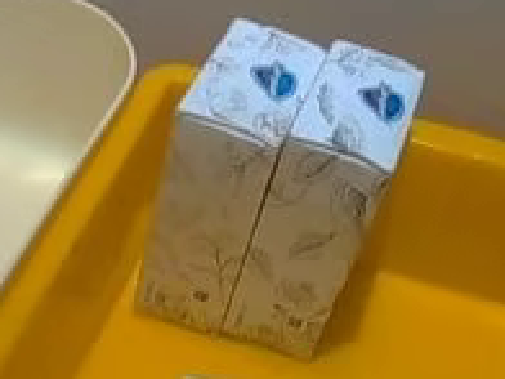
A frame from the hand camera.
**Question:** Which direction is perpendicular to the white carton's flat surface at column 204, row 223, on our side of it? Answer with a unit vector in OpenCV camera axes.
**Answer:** x=-0.26, y=0.61, z=-0.74

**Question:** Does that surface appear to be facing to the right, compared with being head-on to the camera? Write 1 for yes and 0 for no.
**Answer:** 0

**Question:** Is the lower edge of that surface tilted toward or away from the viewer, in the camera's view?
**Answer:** Away.

